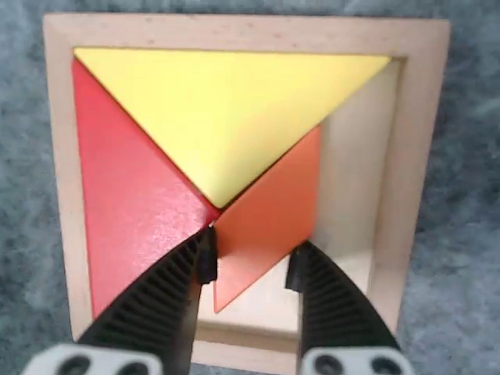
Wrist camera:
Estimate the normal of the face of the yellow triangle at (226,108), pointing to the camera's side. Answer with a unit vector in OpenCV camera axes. x=-0.19, y=0.32, z=-0.93
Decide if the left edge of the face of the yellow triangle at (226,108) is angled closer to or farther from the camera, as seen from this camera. Farther
